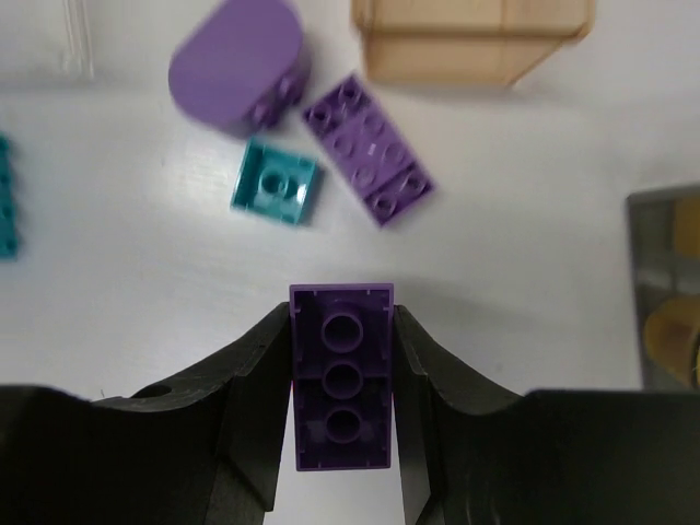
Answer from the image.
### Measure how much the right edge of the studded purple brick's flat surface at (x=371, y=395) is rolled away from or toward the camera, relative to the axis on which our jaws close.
3° away.

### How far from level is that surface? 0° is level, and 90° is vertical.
5°.

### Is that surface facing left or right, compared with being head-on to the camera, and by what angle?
5° right.

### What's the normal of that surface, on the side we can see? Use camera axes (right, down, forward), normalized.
x=0.03, y=0.04, z=-1.00

